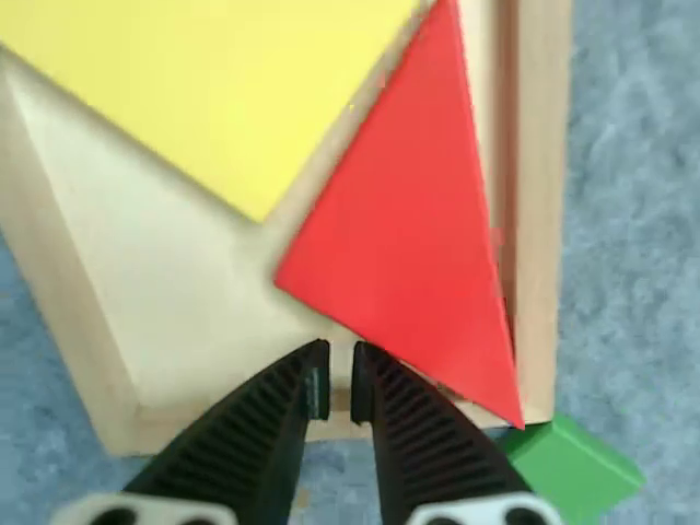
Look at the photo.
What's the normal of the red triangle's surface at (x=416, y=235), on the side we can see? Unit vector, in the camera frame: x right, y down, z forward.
x=-0.11, y=0.43, z=-0.90
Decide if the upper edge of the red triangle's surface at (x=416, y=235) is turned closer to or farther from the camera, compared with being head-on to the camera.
Closer.
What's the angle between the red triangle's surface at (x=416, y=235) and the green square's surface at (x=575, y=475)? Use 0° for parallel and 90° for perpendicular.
2°.
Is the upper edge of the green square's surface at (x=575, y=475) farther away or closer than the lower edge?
Closer.
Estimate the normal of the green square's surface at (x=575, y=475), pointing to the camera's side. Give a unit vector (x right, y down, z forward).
x=-0.08, y=0.45, z=-0.89
